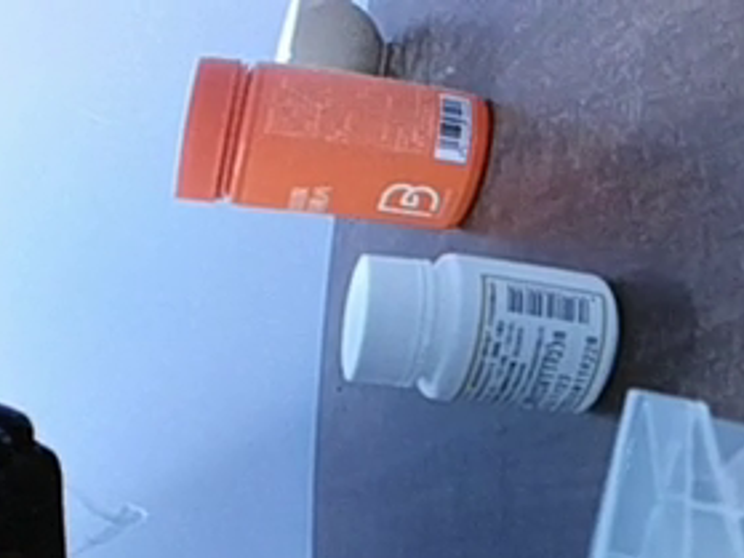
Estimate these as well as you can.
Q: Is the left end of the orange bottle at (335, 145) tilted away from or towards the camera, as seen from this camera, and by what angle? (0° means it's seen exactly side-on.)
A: 6 degrees towards the camera.
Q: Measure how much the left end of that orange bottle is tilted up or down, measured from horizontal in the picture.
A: 8 degrees up.
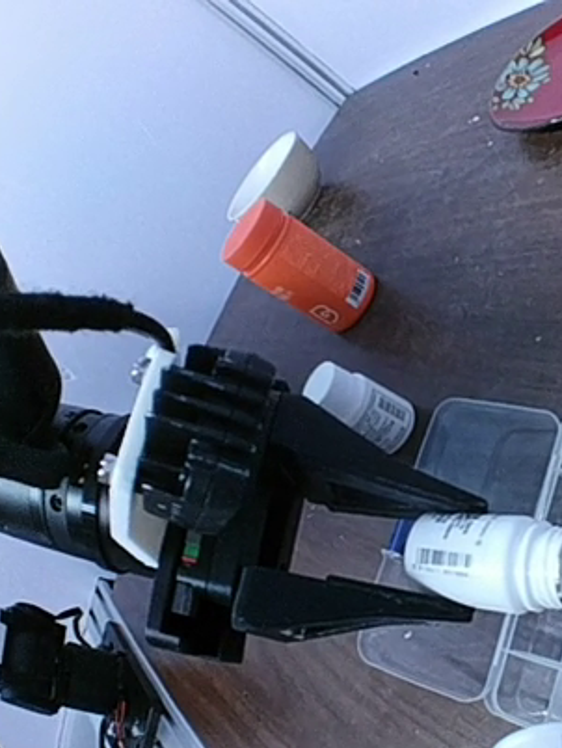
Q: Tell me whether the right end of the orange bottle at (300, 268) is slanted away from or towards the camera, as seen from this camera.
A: Away from the camera.
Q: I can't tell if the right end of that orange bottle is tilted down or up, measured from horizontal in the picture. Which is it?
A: Down.
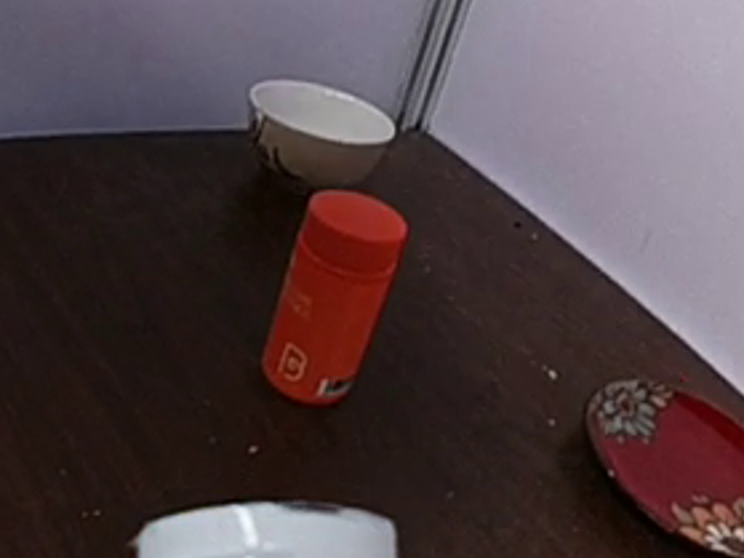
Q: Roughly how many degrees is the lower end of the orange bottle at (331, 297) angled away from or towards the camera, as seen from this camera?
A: 28 degrees away from the camera.
